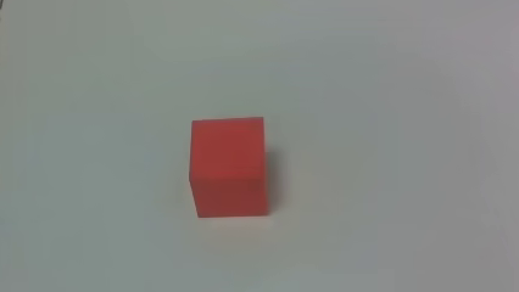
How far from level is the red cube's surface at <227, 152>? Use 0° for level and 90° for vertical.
1°
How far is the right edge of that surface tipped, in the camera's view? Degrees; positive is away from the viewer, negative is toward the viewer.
-5
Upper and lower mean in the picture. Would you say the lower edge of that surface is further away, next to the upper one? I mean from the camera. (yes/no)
no
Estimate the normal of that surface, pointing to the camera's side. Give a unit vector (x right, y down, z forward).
(-0.04, -0.62, -0.78)
